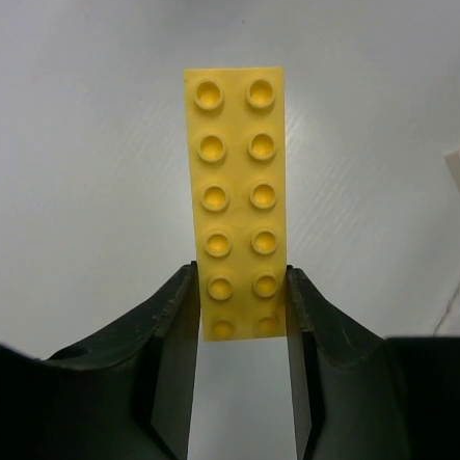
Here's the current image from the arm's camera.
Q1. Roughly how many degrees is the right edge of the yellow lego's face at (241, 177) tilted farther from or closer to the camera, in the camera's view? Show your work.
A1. Normal (right, down, forward): x=-0.03, y=0.21, z=-0.98
Result: 0 degrees

